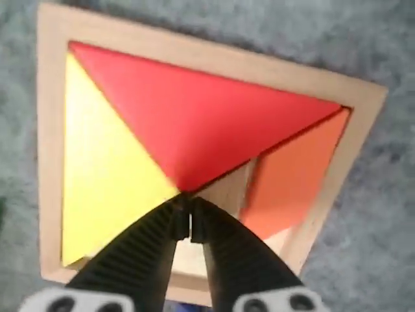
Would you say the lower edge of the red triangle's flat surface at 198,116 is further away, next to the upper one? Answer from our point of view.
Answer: yes
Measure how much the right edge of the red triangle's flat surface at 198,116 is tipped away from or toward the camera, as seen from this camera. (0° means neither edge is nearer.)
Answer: toward by 4 degrees
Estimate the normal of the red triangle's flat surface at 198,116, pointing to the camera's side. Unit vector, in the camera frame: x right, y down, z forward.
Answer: [-0.03, 0.42, -0.91]
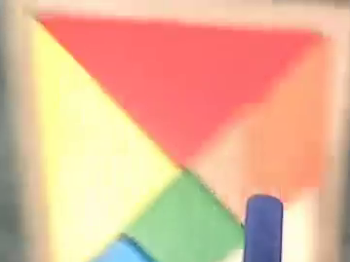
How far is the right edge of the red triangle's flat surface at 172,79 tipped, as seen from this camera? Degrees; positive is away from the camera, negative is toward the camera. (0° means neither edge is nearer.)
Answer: -14
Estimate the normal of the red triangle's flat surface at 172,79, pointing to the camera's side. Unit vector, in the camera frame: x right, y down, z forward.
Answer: [-0.24, 0.01, -0.97]
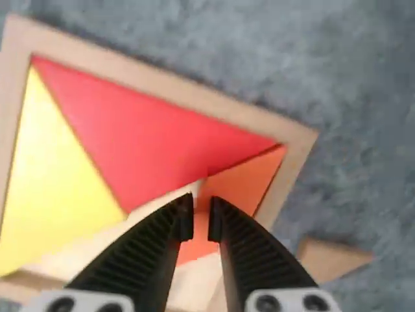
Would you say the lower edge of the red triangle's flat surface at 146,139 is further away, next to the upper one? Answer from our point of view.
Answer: yes
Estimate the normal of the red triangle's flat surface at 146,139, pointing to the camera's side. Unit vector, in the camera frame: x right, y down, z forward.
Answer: [0.01, 0.33, -0.95]
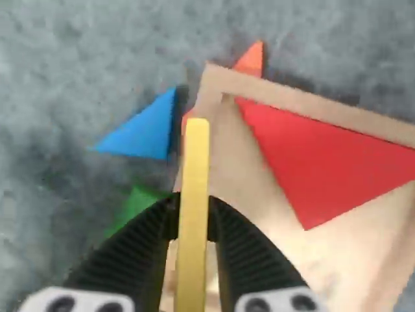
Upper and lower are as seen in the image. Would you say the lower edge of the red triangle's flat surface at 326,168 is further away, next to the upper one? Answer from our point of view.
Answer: yes
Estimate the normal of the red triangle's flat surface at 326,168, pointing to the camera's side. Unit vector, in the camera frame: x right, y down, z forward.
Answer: [-0.17, 0.22, -0.96]
